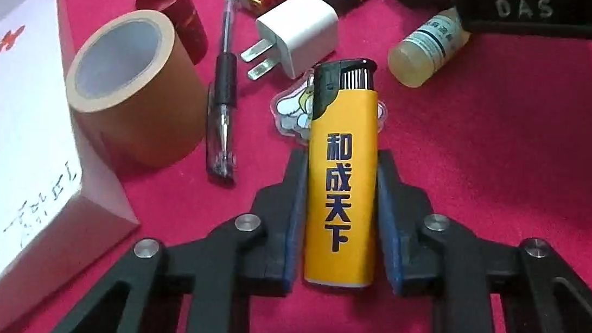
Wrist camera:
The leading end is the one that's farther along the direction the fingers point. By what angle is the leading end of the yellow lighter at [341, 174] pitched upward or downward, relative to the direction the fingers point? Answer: 53° upward
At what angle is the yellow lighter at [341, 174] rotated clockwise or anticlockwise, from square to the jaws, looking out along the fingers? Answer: 3° clockwise
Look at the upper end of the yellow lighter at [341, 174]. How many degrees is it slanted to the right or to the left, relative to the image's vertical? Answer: 2° to the right
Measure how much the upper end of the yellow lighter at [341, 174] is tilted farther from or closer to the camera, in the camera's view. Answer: 7° farther from the camera
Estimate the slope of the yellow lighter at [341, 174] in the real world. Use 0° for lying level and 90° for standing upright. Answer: 14°
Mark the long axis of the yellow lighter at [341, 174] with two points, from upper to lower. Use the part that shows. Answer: [346, 58] and [336, 288]
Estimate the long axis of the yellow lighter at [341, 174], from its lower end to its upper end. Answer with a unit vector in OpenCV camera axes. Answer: x=0.07, y=-0.99, z=0.12
